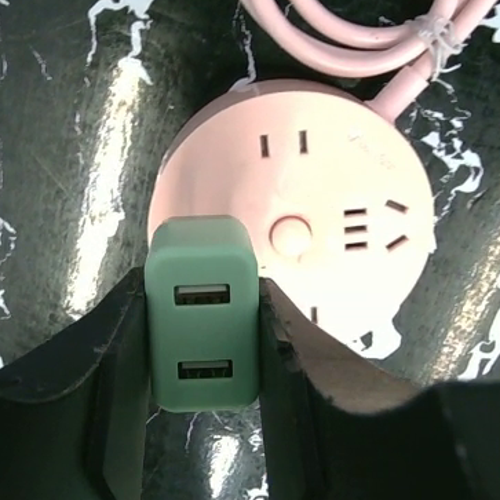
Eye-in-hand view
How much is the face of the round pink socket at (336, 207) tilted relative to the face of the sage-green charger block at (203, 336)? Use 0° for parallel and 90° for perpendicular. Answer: 15°.
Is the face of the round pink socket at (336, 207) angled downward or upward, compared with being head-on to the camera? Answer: Down.
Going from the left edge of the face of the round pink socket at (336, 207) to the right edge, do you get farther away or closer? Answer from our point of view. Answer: Farther away.
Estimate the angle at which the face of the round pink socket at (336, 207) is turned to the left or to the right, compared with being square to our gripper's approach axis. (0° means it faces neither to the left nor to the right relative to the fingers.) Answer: 2° right.
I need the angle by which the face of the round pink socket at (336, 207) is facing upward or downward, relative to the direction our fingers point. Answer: 30° up.
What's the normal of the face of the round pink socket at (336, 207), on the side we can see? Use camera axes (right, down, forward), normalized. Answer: x=0.09, y=0.39, z=-0.91
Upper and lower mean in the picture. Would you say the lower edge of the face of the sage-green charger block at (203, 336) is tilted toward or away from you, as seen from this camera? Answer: Away.
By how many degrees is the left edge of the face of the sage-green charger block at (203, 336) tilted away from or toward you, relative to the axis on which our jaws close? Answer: 0°.
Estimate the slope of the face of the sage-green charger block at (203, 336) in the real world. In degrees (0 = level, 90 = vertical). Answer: 16°.
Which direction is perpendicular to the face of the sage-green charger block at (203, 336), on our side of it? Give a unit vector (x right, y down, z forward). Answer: x=0.07, y=0.15, z=-0.99
